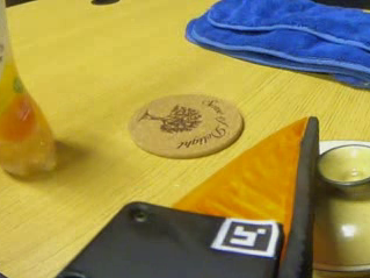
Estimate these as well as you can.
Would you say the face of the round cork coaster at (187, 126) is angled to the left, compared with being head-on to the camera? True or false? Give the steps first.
Normal (right, down, forward): [-0.18, -0.78, -0.60]
Result: True.
